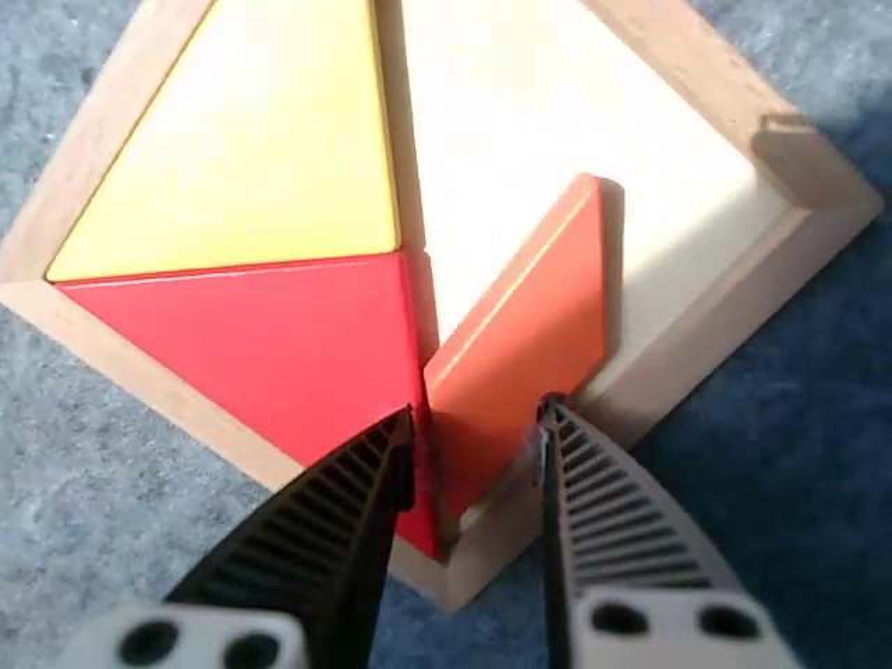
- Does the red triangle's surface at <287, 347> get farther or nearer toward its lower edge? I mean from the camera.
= Farther.
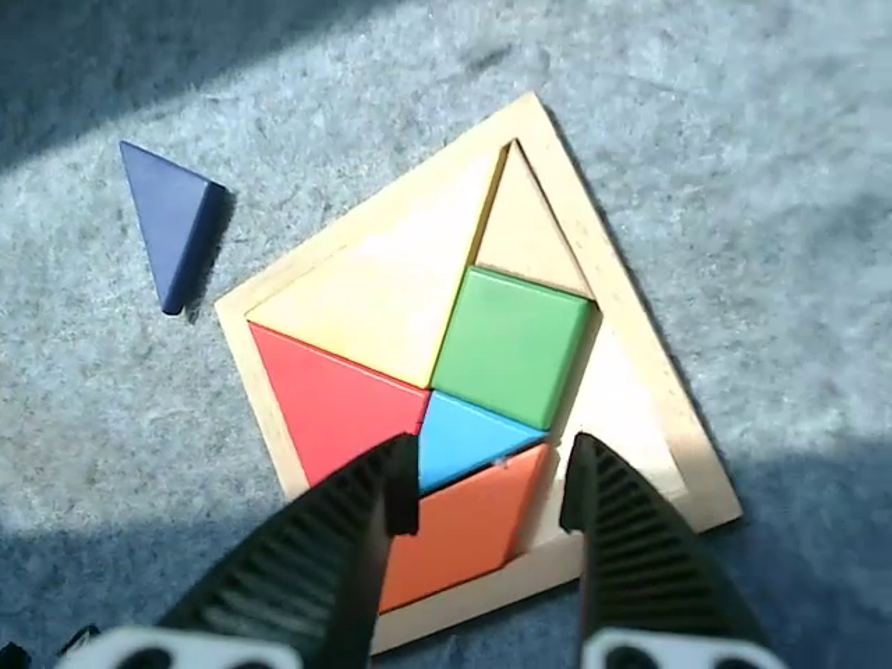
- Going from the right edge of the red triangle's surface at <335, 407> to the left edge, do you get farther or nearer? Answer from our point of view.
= Farther.
